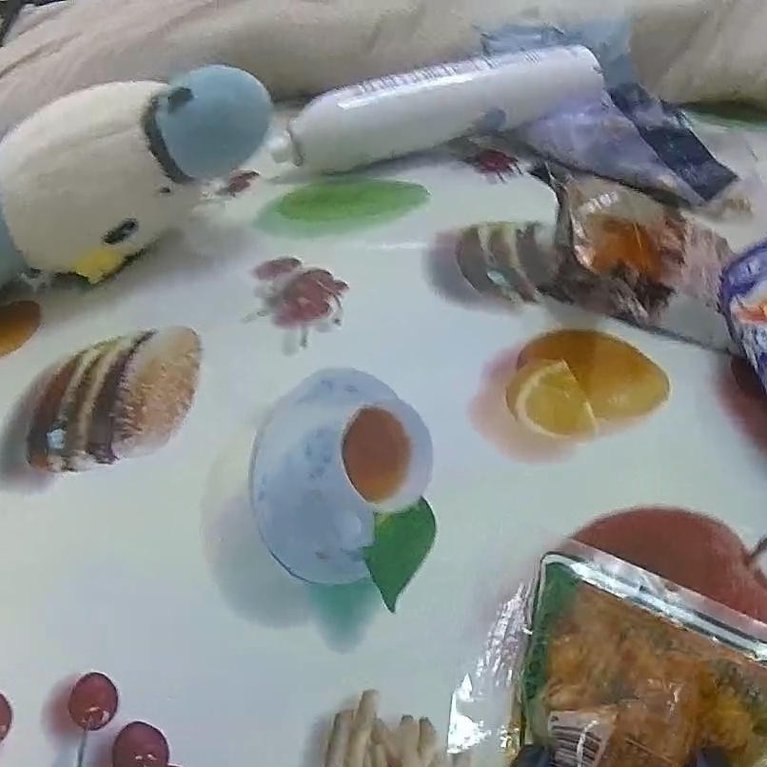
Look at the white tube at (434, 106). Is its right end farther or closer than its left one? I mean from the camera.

Farther

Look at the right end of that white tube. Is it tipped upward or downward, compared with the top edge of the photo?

Up

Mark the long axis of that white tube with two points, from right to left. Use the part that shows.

(601, 68) and (272, 162)

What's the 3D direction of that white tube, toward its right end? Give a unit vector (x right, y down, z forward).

x=0.92, y=-0.39, z=0.08

